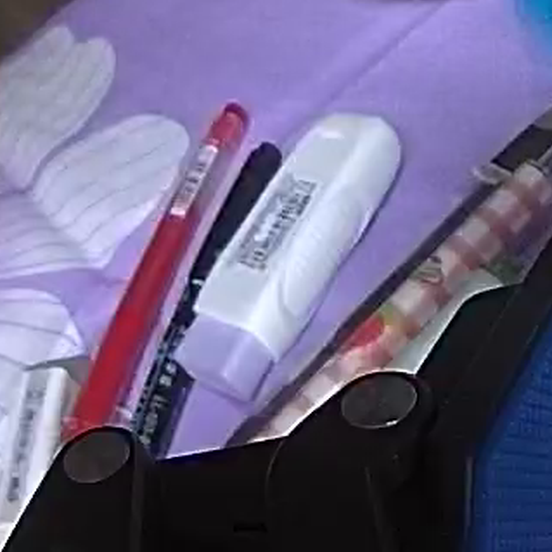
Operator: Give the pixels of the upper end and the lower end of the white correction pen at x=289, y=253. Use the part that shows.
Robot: x=375, y=113 and x=209, y=395
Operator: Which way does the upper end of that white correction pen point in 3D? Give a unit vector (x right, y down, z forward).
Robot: [0.52, -0.80, 0.31]
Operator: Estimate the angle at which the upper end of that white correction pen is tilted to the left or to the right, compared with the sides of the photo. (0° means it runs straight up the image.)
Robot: to the right by 30 degrees
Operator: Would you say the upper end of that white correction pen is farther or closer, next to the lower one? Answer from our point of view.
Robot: farther
